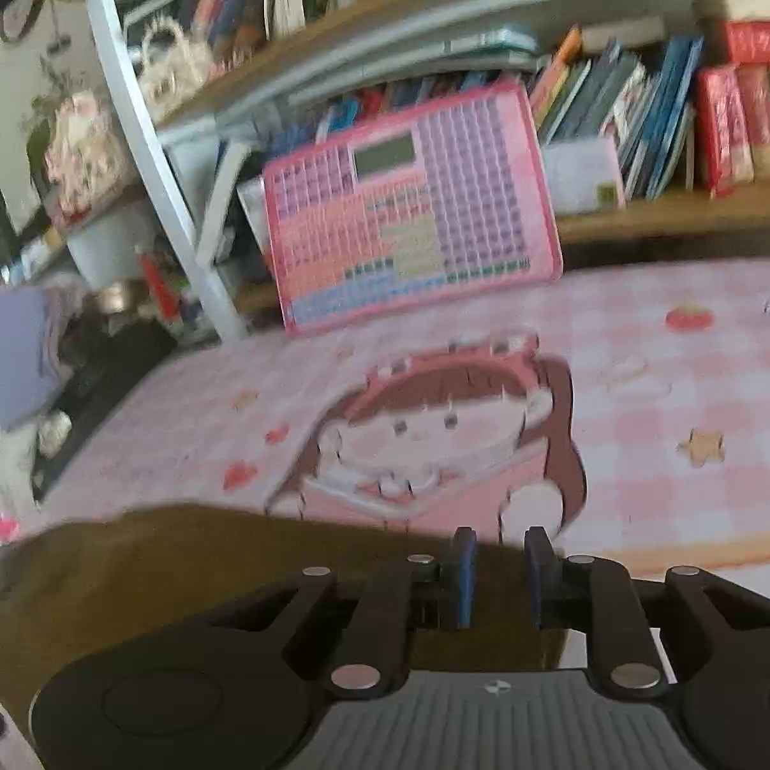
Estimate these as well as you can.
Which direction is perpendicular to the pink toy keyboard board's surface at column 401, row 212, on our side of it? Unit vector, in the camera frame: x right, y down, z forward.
x=-0.41, y=0.18, z=-0.90
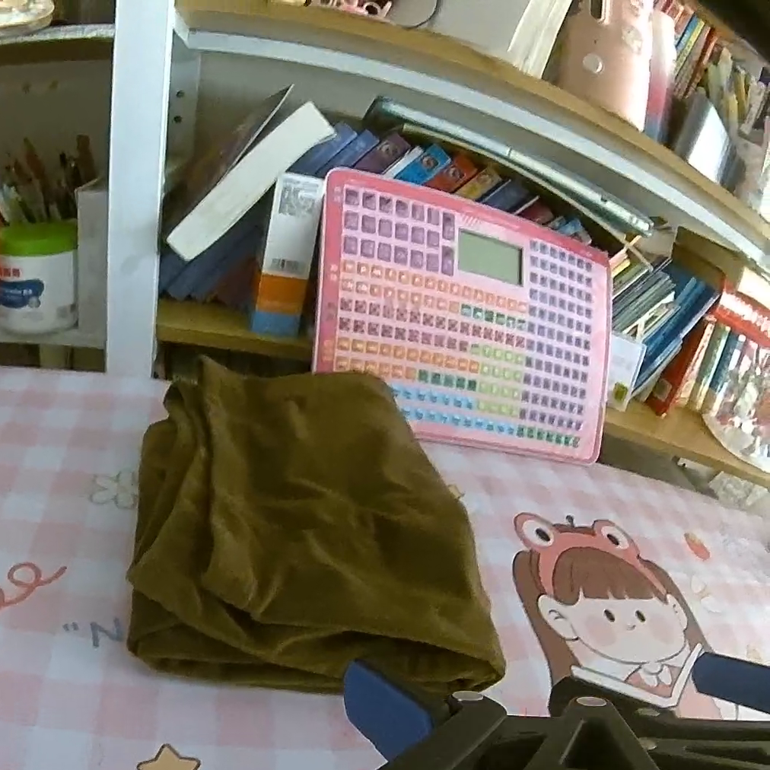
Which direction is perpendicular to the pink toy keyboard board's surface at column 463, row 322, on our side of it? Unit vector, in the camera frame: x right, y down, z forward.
x=0.38, y=0.03, z=-0.92
